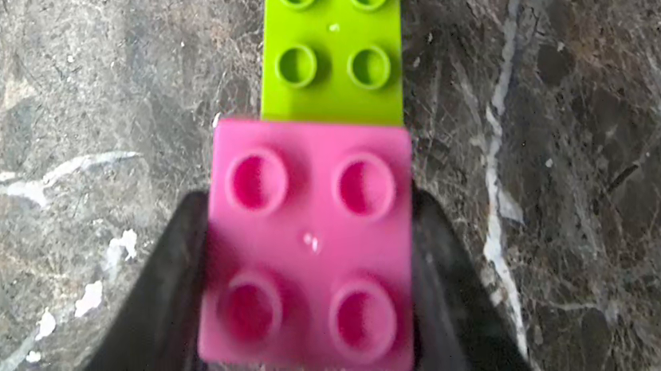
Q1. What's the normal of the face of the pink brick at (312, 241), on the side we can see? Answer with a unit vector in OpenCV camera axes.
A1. (0.03, 0.05, -1.00)

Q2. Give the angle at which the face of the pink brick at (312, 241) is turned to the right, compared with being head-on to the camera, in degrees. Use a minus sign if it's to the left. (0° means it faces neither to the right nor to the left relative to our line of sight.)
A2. 0

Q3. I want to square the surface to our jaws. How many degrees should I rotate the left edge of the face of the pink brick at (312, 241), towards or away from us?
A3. Turn it 1 degree towards us.

